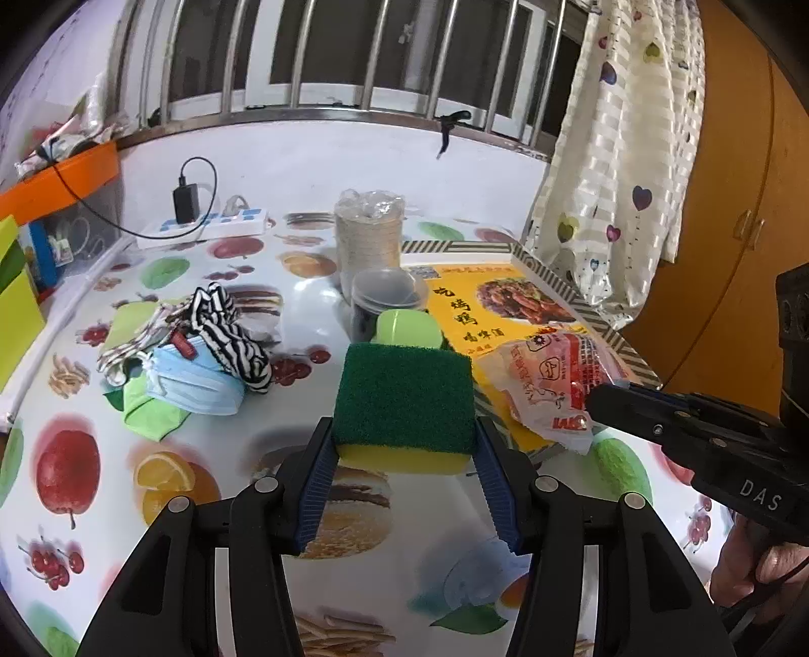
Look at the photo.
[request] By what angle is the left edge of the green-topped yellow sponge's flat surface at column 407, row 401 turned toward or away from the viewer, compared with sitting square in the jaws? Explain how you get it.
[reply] Normal (right, down, forward): x=0.12, y=-0.67, z=-0.73
Line between the fingertips: x=1.00, y=0.01, z=0.02
Result: 6° toward the viewer
